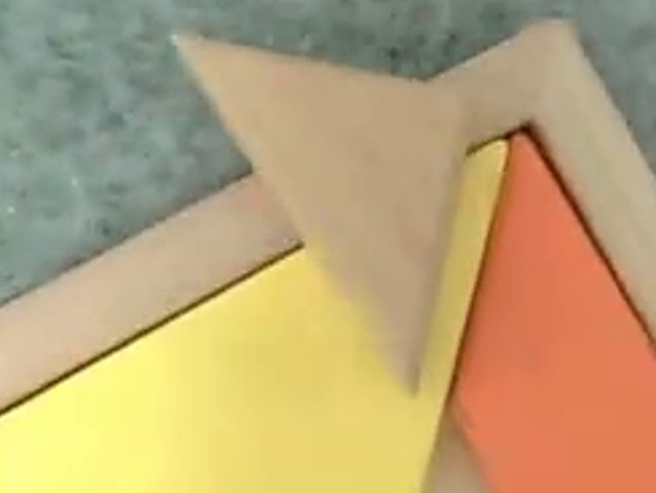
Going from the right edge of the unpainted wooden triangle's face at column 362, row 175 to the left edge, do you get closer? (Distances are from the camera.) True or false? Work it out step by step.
Normal (right, down, forward): [0.32, -0.26, -0.91]
Result: true
